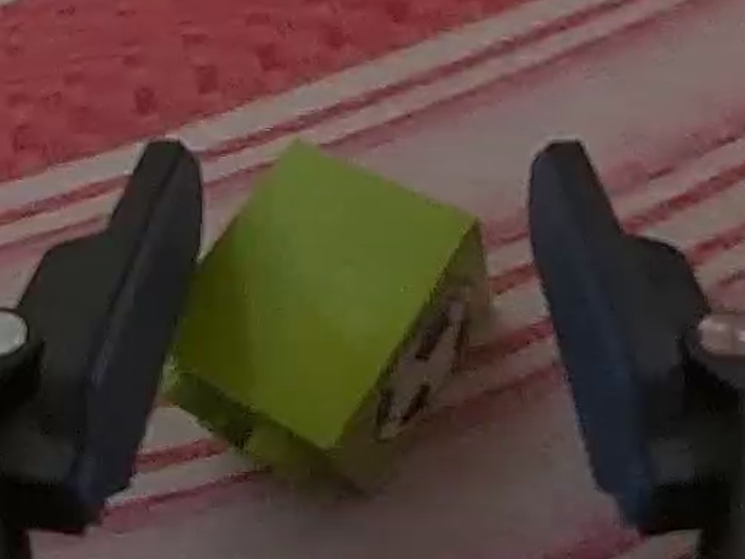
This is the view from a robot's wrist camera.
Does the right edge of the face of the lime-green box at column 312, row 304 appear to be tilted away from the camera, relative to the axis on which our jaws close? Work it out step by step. Normal (right, down, forward): [-0.13, -0.41, -0.90]
Line between the fingertips: [1.00, 0.00, 0.02]
Result: No
